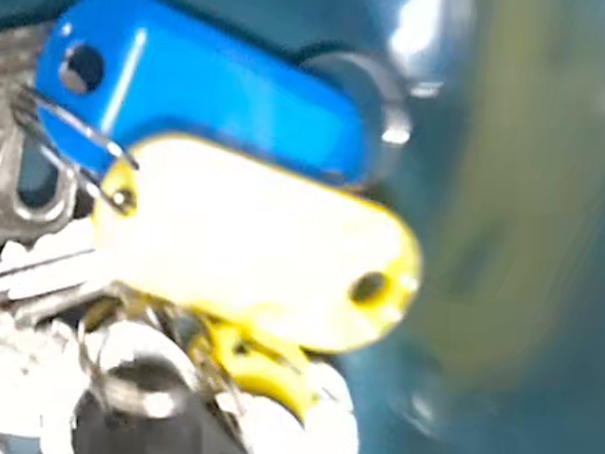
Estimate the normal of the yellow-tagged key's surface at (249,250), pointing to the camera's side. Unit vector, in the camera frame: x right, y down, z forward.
(0.33, 0.32, -0.89)
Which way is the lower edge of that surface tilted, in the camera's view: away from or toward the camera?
away from the camera
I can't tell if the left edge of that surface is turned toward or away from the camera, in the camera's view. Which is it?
toward the camera
